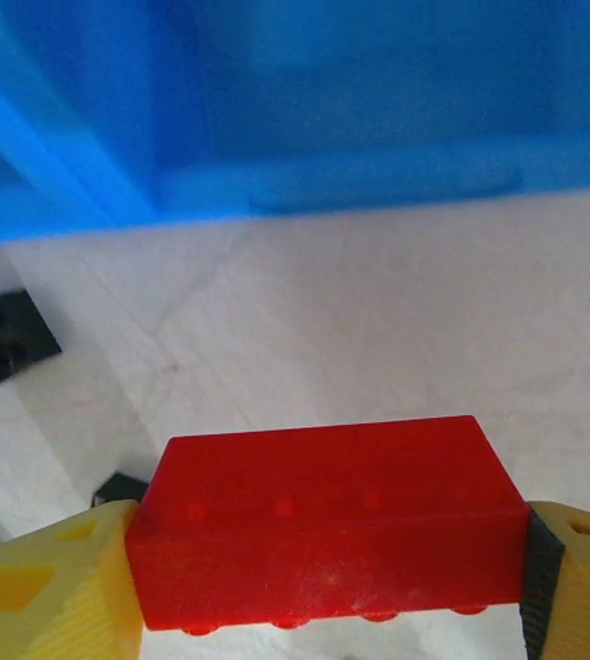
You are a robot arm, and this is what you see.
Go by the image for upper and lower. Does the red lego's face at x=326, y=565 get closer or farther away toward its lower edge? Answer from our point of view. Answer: Farther away.
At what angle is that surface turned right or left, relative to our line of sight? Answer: Right by 4°.
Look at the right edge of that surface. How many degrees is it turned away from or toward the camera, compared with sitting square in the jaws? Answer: Away by 3°.
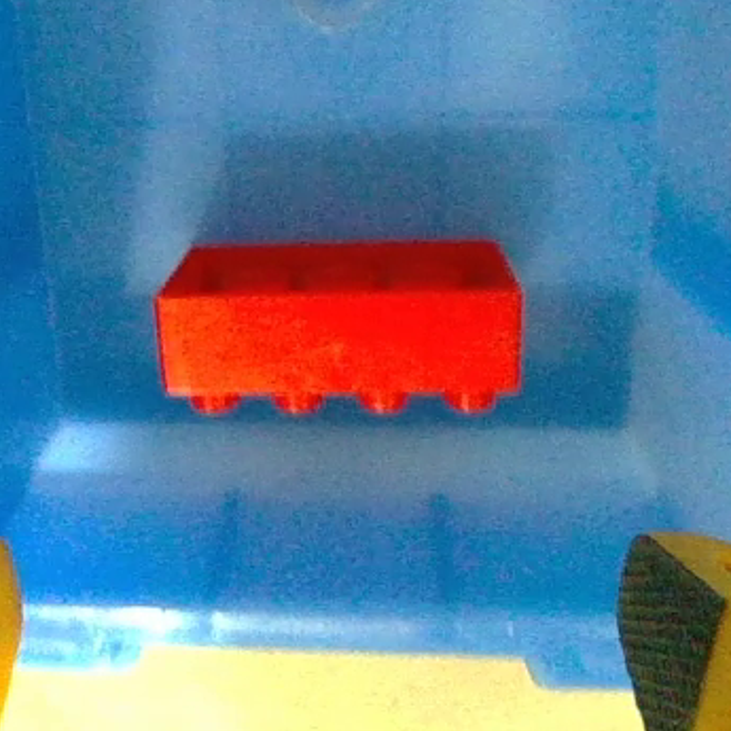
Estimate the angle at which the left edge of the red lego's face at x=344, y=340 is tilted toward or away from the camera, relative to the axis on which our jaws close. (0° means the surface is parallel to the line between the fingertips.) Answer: Away by 4°.
